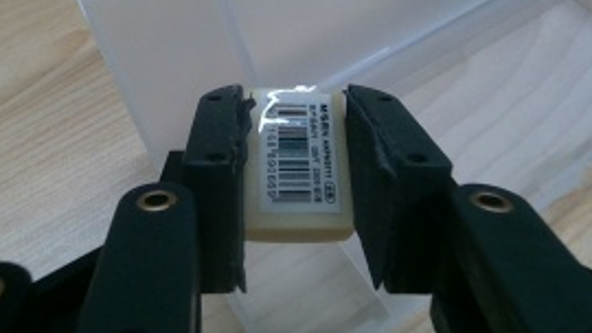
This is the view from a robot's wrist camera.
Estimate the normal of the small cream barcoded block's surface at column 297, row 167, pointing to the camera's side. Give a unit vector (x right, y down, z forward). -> x=0.08, y=-0.40, z=-0.91
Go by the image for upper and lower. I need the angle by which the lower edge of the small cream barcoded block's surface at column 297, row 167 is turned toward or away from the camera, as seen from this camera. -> 23 degrees toward the camera
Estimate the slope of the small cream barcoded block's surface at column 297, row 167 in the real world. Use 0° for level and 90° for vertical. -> 3 degrees
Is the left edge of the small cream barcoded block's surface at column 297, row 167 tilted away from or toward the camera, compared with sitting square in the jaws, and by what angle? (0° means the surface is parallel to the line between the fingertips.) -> 1 degree away from the camera
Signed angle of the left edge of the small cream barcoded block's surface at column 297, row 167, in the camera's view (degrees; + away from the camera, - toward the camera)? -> -5
